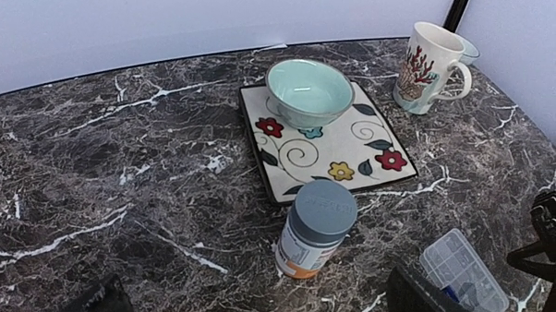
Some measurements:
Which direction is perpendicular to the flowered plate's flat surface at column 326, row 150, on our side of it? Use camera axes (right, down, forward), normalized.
(0.15, -0.64, -0.76)
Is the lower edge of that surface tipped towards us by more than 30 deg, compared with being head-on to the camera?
yep
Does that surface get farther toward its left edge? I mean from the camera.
nope
